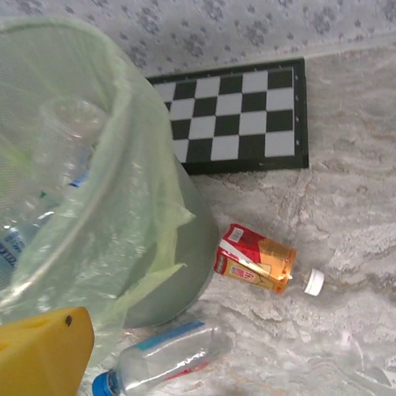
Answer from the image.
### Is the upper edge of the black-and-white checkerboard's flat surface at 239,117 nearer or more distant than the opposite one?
more distant

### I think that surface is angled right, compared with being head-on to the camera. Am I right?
no

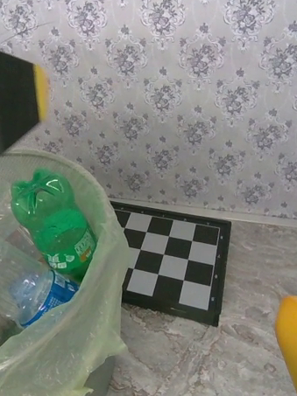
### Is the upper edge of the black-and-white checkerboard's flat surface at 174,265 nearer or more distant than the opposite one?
more distant

